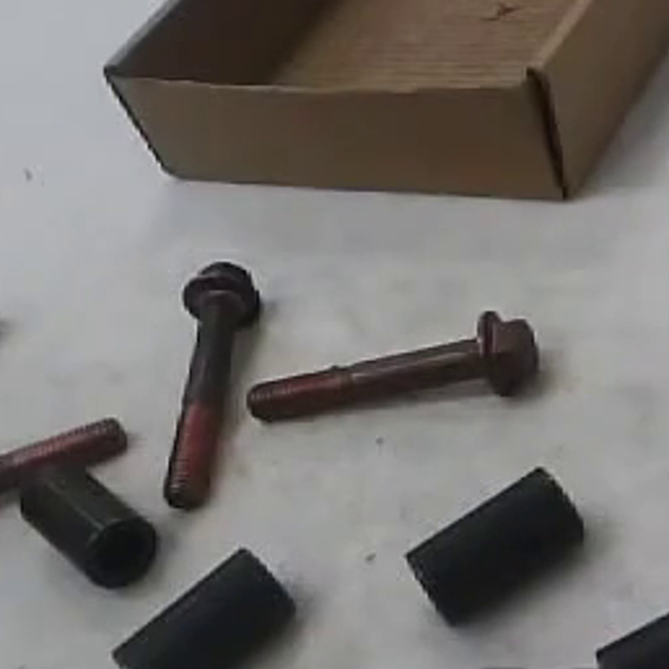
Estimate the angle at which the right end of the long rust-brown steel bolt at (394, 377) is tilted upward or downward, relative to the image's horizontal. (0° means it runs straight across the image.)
12° up.

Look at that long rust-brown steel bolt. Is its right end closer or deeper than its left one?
Closer.

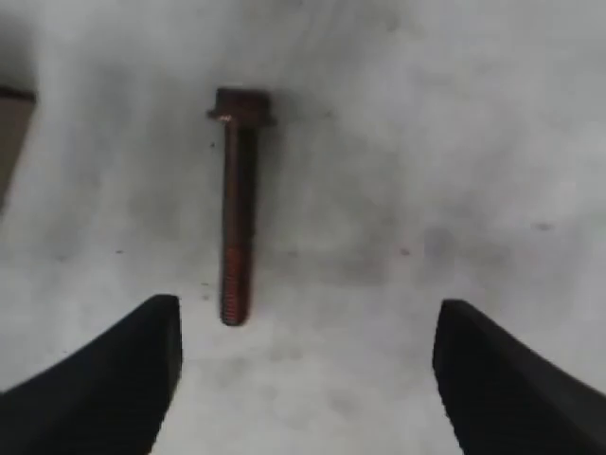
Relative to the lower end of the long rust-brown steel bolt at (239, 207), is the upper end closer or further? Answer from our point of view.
Closer.

